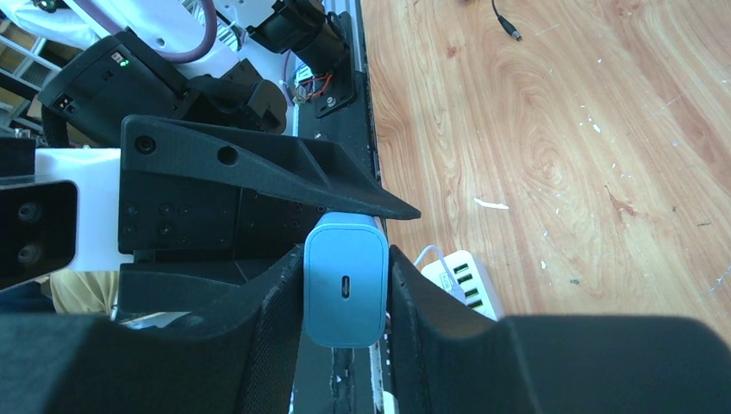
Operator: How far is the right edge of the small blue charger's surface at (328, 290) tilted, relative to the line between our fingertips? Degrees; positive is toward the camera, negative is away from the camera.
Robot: 0
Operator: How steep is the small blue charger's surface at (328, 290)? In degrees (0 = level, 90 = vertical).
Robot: 44 degrees
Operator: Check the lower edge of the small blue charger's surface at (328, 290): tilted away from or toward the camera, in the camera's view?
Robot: away
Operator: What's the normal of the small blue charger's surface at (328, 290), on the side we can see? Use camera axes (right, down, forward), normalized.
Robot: [0.00, 0.07, -1.00]
